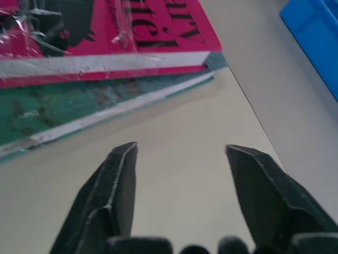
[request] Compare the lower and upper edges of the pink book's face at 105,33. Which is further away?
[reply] the upper edge
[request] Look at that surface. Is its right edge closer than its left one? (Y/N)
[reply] N
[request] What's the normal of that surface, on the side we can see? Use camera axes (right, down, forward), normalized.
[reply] x=0.36, y=-0.42, z=-0.83
